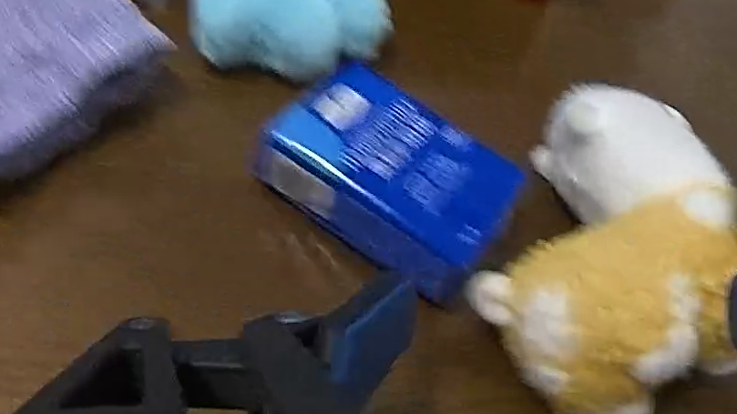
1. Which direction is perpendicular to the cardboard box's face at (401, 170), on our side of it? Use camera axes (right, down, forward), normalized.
[0.26, -0.60, -0.76]
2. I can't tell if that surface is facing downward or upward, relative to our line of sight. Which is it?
upward
